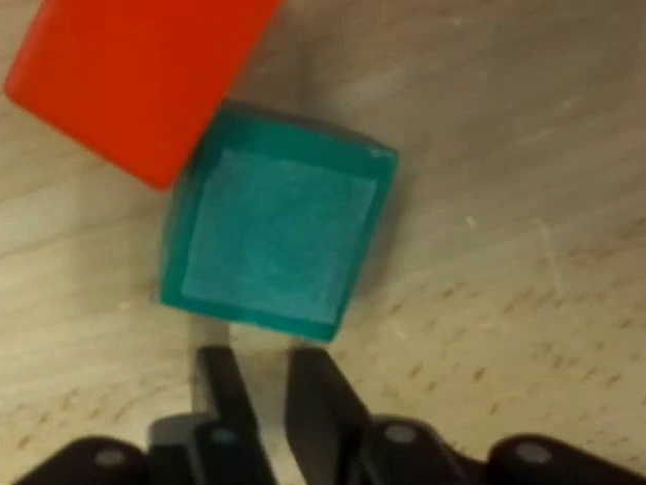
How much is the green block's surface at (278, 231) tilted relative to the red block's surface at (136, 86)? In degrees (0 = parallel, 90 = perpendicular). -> 1 degree.
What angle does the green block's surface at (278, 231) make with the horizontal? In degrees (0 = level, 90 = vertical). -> 2 degrees.
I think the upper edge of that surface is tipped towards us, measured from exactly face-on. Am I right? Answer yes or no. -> Yes.
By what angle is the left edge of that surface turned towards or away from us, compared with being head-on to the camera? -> 8 degrees towards us.
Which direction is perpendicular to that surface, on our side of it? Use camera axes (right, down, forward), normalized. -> (0.19, 0.30, -0.93)
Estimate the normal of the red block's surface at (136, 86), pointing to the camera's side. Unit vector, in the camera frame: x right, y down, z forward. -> (0.20, 0.30, -0.93)
